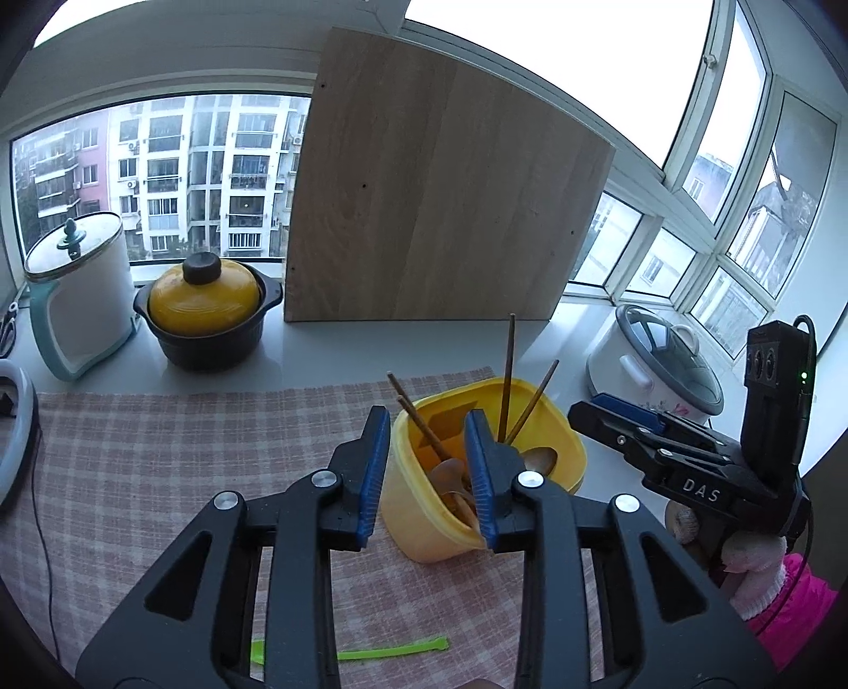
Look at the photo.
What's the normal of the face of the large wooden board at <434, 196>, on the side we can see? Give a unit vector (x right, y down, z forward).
[0.39, 0.58, -0.71]

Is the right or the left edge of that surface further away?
Right.

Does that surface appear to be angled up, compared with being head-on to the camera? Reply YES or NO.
NO

